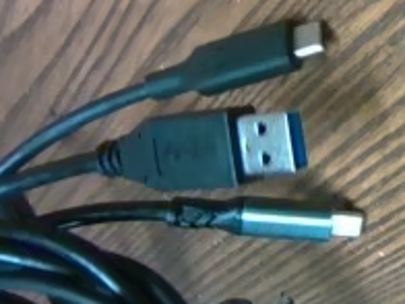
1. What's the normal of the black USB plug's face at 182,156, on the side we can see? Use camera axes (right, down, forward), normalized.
[-0.74, 0.35, -0.58]
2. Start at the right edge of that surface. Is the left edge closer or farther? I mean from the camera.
Farther
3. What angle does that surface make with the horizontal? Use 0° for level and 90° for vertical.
7°
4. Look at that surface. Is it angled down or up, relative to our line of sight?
Down
